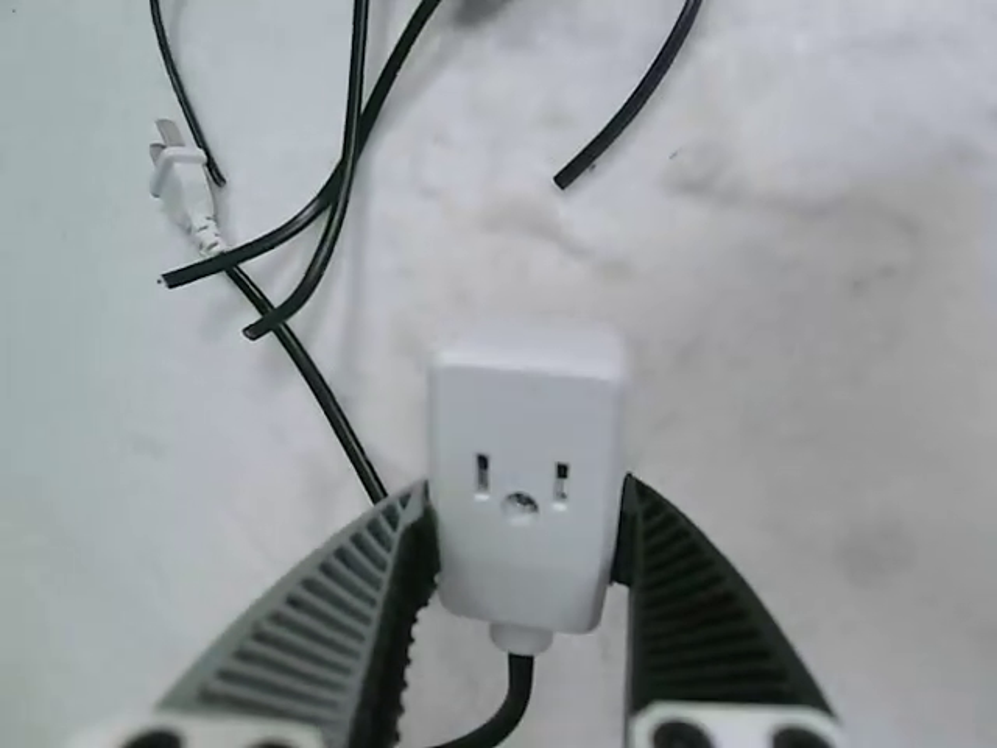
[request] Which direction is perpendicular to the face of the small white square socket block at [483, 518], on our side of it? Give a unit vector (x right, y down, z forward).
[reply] (-0.20, 0.30, -0.93)
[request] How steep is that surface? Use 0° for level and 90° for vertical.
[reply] 22 degrees
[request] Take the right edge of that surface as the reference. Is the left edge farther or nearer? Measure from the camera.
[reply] Farther
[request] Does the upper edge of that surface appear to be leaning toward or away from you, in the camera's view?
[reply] Toward me
